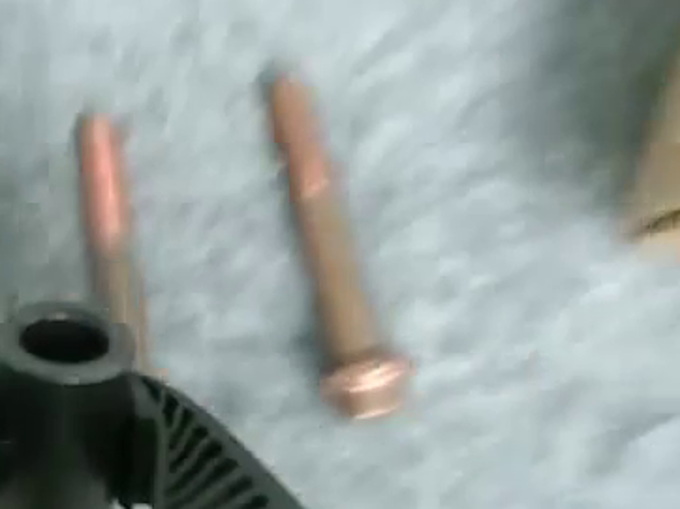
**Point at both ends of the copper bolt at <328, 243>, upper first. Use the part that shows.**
<282, 77> and <376, 415>

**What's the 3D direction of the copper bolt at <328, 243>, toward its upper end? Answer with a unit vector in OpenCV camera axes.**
x=-0.25, y=-0.94, z=0.22

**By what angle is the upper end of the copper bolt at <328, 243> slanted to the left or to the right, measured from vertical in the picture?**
15 degrees left

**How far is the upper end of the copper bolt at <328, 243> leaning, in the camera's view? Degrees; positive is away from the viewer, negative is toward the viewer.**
14

